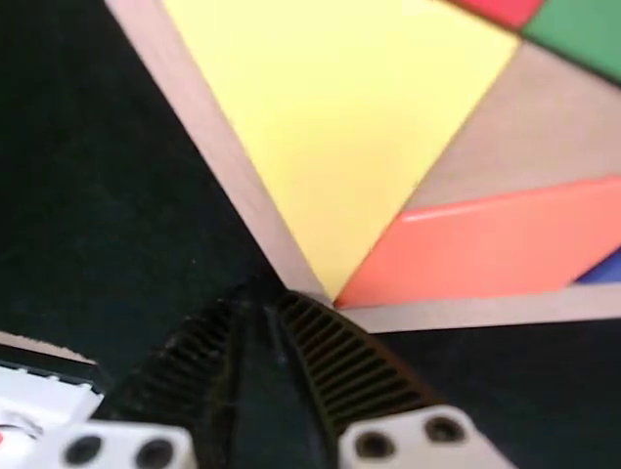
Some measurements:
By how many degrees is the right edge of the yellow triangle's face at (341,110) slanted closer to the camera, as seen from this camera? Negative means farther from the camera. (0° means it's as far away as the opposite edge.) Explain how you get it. Normal (right, down, forward): x=-0.19, y=0.63, z=-0.76
Result: 8
